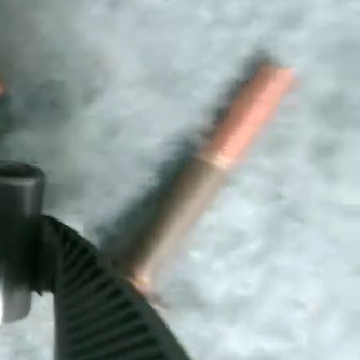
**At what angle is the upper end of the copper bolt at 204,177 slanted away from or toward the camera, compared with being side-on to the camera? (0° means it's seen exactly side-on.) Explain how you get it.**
Ends: upper 283,65; lower 131,282
Axis, lower to upper (right, down, forward): [0.56, -0.83, 0.00]
Result: 2 degrees away from the camera.

